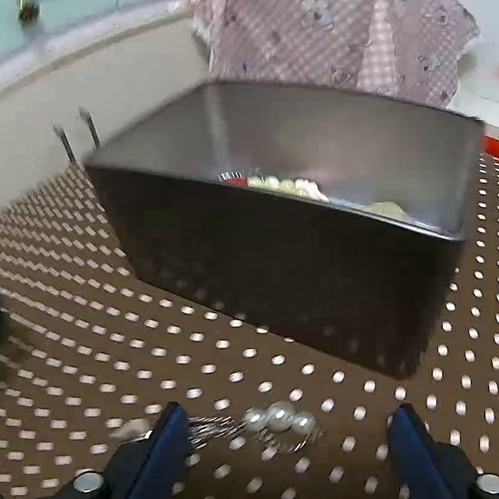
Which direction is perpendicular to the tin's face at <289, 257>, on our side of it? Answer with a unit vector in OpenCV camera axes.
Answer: [-0.50, 0.62, -0.60]
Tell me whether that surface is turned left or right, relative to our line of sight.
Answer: left
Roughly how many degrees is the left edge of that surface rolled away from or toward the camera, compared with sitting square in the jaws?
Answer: 26° away
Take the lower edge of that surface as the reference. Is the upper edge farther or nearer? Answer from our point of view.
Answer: nearer
